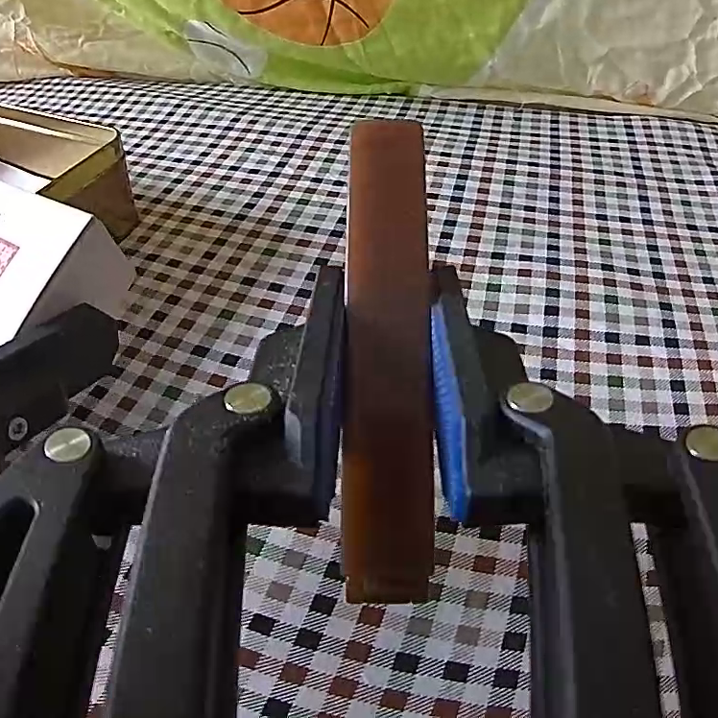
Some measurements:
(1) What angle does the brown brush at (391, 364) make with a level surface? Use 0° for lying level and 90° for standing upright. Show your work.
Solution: Ends: lower (390, 603); upper (391, 120)
Axis, upper to lower (right, down, forward): x=-0.02, y=0.98, z=-0.17
Up: x=-0.02, y=-0.66, z=-0.75
Result: 32 deg
